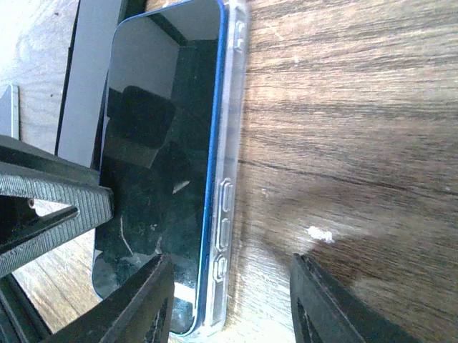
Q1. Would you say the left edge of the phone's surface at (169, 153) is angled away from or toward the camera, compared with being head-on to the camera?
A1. Away from the camera.

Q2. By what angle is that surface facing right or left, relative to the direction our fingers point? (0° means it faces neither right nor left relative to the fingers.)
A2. 35 degrees left.

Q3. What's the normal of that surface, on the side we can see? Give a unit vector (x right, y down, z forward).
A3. x=-0.53, y=-0.03, z=-0.85

